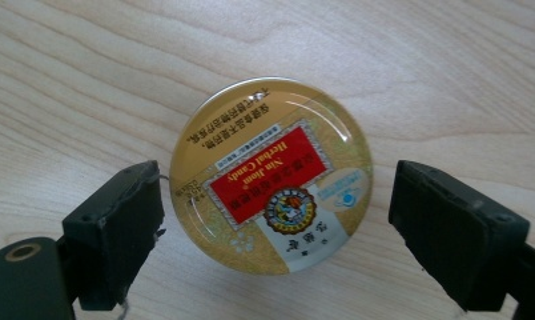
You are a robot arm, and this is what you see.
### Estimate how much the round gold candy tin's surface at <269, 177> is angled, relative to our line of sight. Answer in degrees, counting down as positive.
17

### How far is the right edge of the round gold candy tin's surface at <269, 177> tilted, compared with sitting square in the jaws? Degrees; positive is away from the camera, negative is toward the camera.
1

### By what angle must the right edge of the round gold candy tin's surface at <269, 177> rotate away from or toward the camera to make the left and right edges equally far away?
Turn it 5° toward the camera

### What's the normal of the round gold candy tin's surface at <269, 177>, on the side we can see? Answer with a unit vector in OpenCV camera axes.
[0.08, 0.23, -0.97]

